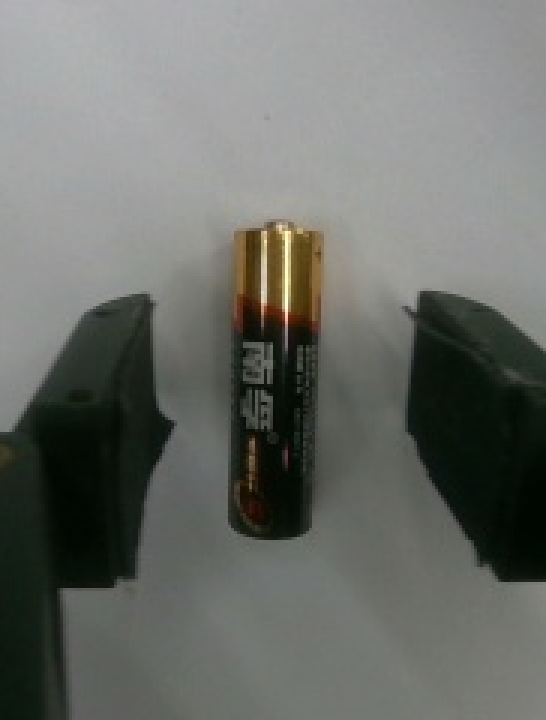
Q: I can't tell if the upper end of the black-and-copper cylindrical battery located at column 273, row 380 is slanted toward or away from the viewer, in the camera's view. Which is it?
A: toward the viewer
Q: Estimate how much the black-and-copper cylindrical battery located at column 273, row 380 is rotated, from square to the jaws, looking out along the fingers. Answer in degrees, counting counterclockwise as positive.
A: 1
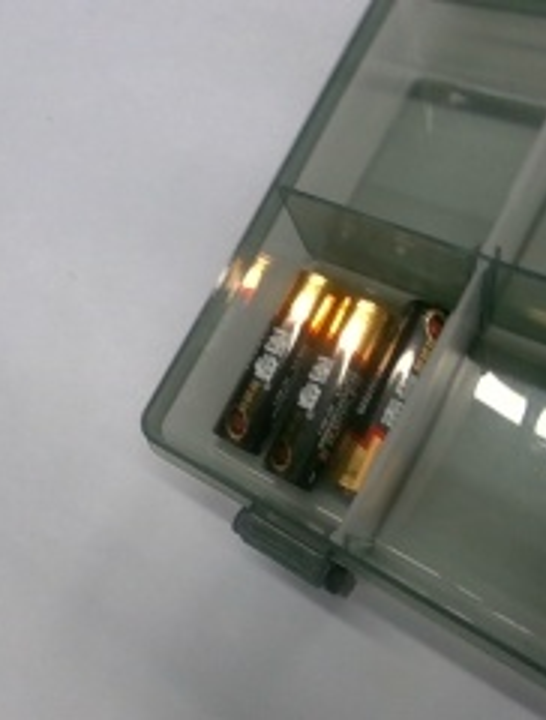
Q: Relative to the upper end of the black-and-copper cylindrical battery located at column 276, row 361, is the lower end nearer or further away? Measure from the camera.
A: nearer
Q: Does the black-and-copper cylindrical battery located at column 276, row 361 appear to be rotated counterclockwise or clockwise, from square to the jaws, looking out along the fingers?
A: clockwise
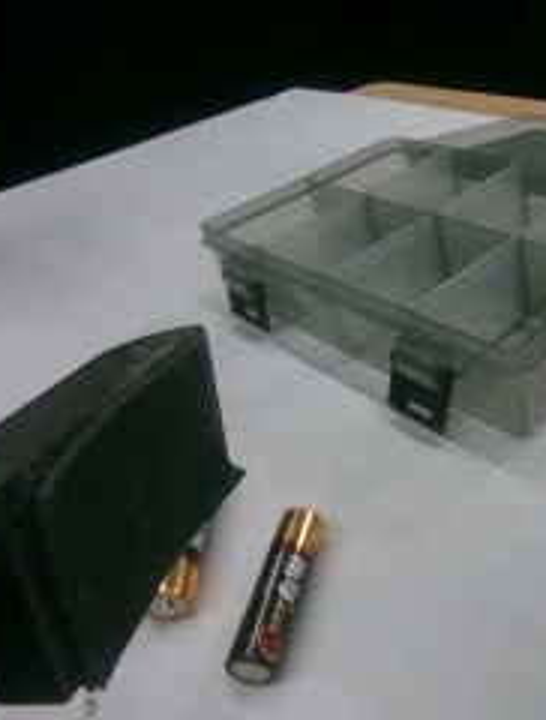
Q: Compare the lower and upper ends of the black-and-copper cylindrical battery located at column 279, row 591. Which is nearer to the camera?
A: the lower end
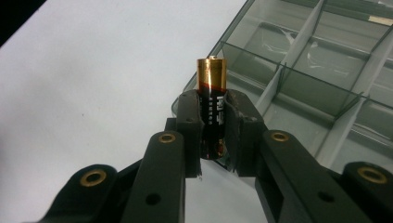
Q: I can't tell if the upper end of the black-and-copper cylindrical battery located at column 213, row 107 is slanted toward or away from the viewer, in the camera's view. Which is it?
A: toward the viewer
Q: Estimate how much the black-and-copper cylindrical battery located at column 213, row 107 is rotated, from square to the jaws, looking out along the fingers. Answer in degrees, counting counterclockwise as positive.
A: 3
